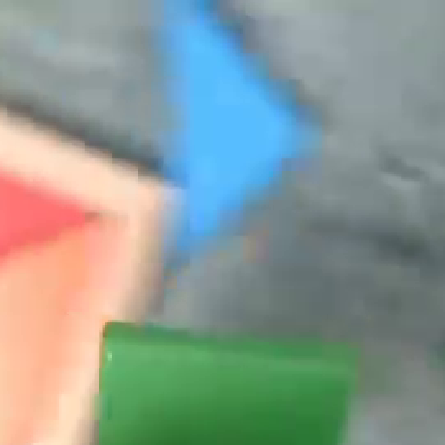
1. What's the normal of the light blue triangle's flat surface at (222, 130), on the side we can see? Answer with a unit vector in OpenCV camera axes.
x=-0.03, y=0.05, z=-1.00
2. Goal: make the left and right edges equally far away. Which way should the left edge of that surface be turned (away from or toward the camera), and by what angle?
turn it 1° toward the camera
